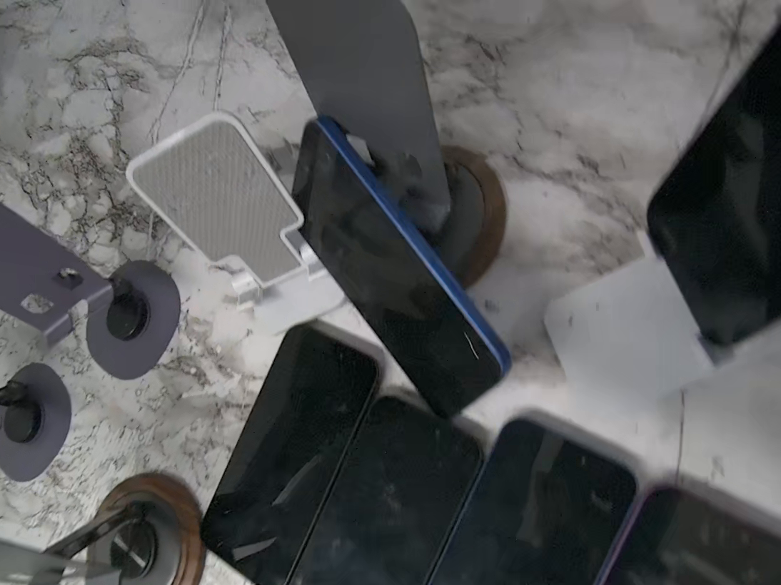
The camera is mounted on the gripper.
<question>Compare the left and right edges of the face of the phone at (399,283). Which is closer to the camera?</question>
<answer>Right</answer>
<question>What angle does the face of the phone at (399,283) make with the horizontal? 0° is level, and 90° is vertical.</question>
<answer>53 deg</answer>
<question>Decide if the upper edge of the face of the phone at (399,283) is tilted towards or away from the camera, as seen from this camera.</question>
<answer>Towards</answer>
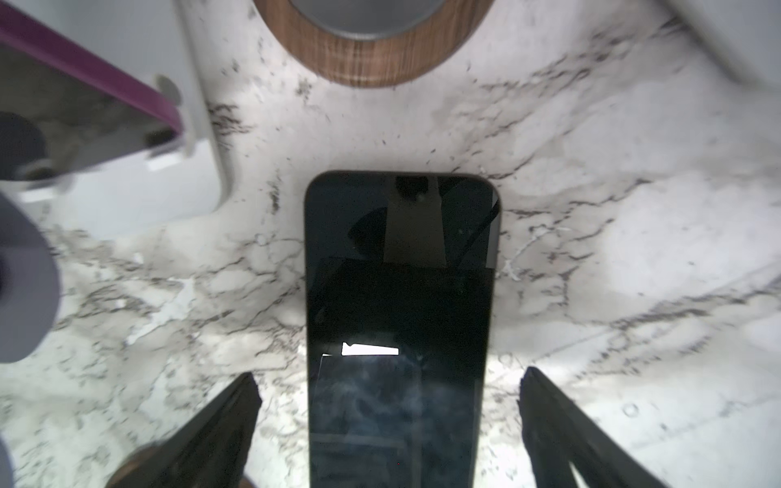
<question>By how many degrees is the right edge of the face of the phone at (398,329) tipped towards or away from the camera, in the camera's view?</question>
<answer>Towards by 3 deg</answer>
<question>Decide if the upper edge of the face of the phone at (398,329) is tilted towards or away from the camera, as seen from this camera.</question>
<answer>Towards</answer>
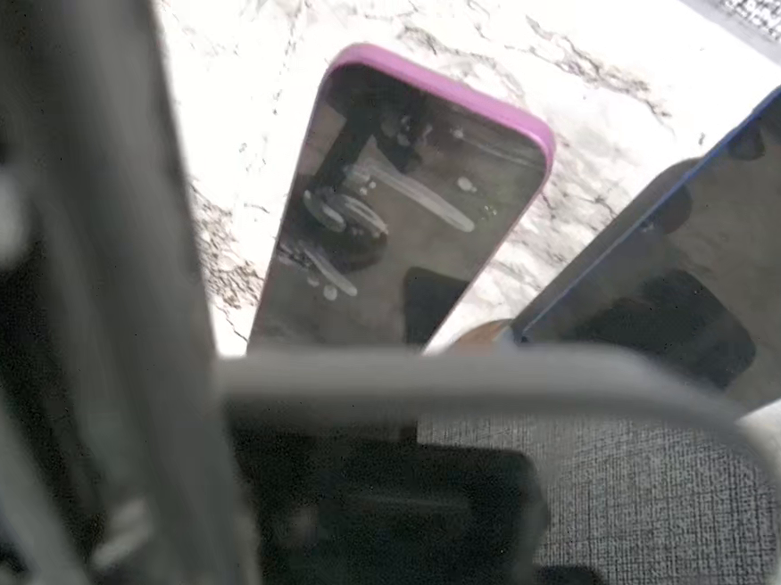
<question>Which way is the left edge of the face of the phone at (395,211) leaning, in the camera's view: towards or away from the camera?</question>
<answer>Away</answer>
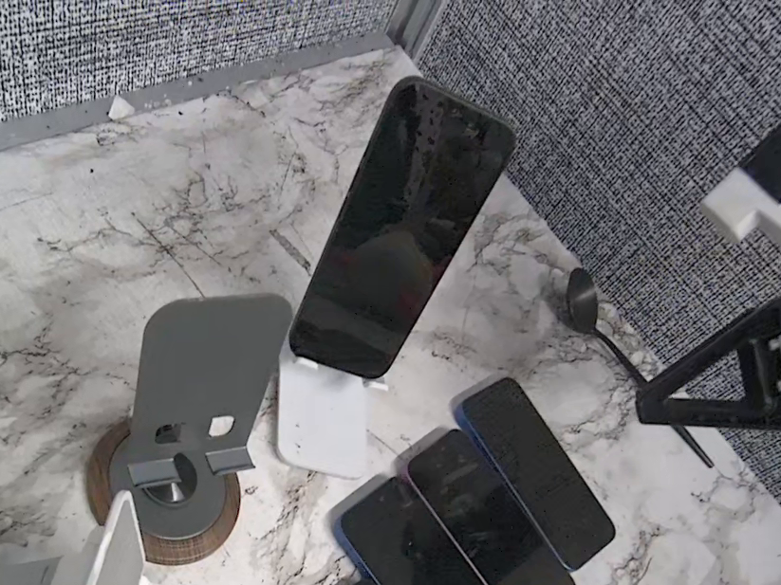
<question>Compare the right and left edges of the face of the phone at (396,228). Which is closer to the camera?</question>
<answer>Left</answer>
